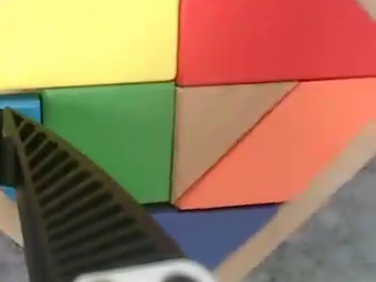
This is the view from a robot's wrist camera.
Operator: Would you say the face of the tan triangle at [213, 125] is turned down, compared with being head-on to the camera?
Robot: yes
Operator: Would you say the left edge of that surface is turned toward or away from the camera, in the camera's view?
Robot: toward the camera
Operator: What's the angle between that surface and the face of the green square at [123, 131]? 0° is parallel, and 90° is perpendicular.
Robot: 2°
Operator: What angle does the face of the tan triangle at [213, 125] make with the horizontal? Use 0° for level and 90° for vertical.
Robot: 0°
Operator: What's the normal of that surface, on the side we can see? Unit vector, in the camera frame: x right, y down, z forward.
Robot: (0.37, 0.38, -0.85)
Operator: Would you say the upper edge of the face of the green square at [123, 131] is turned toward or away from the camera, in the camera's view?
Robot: toward the camera
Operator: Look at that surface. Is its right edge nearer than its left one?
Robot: no
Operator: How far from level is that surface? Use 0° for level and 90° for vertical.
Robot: 2°
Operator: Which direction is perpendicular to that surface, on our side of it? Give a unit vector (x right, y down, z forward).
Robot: (0.34, 0.37, -0.86)
